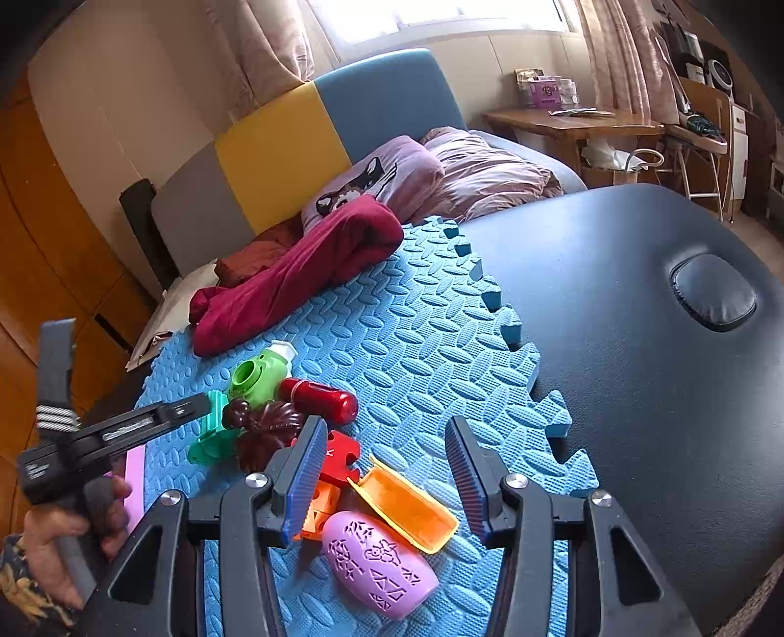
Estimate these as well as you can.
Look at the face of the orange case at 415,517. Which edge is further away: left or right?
left
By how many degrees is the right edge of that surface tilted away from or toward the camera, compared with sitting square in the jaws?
20 degrees toward
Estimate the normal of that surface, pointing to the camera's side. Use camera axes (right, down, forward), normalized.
[-0.32, -0.56, -0.77]
